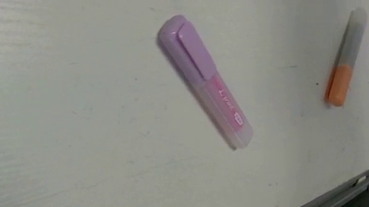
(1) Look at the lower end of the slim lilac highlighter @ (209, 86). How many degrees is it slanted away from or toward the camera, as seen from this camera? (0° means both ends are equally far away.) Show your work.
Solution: Ends: lower (246, 145); upper (168, 20)
Axis, upper to lower (right, down, forward): x=0.52, y=0.69, z=0.50
Result: Away from the camera by 31°.
